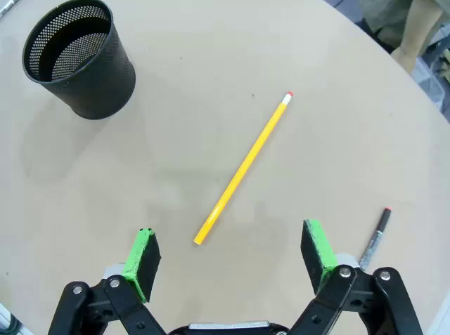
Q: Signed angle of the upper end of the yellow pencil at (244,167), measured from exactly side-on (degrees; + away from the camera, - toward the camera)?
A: 14
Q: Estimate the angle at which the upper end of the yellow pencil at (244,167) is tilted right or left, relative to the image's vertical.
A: 32 degrees right
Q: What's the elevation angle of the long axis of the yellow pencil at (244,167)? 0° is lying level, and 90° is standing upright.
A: 1 degree
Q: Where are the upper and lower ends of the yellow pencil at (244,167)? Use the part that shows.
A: (291,91) and (196,243)
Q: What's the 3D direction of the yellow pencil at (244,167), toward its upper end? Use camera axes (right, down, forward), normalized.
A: (0.53, -0.83, 0.17)
